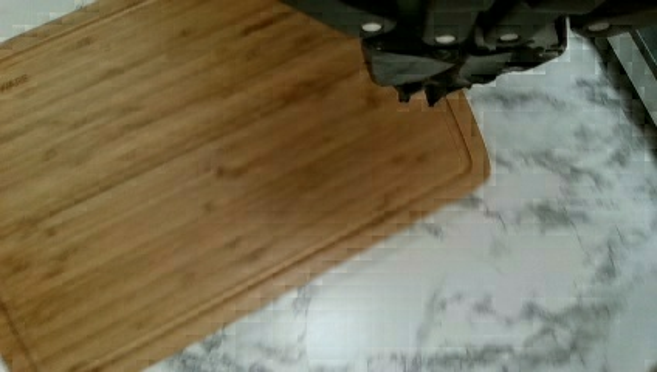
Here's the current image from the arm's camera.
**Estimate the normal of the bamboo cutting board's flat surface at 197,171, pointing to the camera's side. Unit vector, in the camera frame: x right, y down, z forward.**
(0.03, -0.19, -0.98)

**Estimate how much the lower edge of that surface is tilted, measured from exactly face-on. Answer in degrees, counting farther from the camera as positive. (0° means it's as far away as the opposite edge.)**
-13

